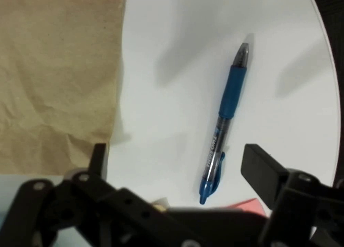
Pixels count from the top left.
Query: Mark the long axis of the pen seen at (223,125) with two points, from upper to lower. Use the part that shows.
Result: (244,42) and (203,204)
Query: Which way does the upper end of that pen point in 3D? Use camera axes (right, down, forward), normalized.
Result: x=0.13, y=-0.89, z=-0.43
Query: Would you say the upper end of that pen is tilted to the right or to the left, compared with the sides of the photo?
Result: Right
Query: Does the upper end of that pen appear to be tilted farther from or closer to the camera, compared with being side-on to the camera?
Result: Closer
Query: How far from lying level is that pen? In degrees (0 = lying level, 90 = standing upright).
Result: 1 deg
